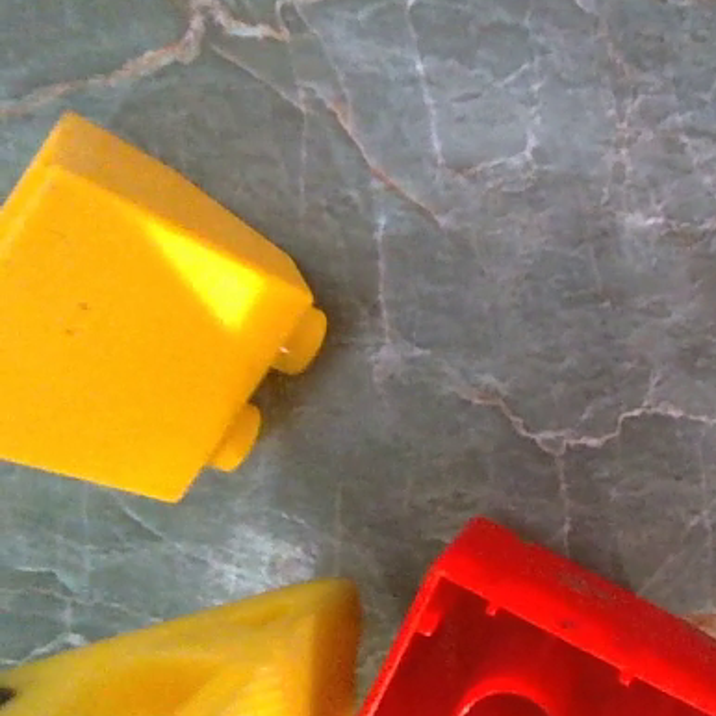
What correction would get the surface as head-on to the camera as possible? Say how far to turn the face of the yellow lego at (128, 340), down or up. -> turn it up by 25°
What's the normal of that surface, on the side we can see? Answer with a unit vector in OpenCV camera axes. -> (0.24, 0.44, -0.87)
